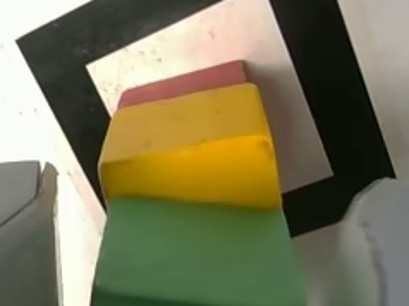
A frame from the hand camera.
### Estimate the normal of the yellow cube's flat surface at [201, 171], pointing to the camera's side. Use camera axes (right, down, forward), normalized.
(-0.05, 0.16, -0.99)

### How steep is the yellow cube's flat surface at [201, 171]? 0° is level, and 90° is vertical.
13 degrees.

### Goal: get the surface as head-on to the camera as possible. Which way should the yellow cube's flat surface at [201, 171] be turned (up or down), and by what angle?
Turn it up by 11 degrees.

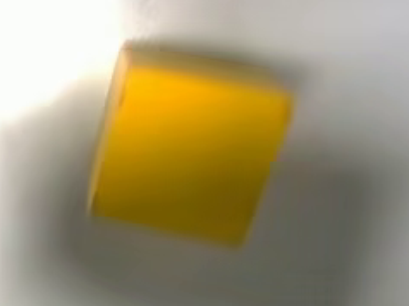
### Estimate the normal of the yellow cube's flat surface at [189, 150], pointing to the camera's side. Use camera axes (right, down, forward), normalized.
(0.14, 0.24, -0.96)

